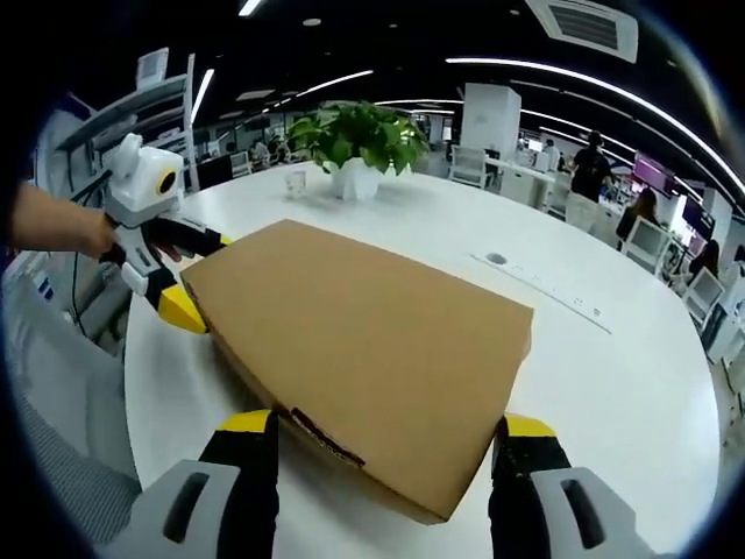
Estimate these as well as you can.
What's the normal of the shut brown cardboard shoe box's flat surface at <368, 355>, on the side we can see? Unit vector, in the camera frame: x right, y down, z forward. x=-0.01, y=-0.83, z=-0.56
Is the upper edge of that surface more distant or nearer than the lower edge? more distant
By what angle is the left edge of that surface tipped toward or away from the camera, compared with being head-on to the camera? away by 2 degrees
